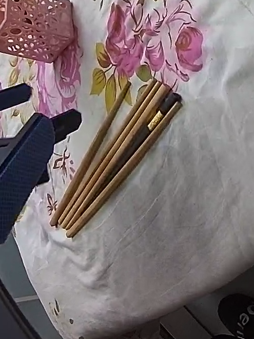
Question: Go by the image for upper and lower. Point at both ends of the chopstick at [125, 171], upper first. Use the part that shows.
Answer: [181, 102] and [68, 237]

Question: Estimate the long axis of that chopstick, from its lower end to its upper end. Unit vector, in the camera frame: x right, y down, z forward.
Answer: x=0.49, y=-0.61, z=-0.62

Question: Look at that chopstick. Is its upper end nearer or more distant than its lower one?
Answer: Nearer

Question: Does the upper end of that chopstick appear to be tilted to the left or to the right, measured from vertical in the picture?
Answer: To the right

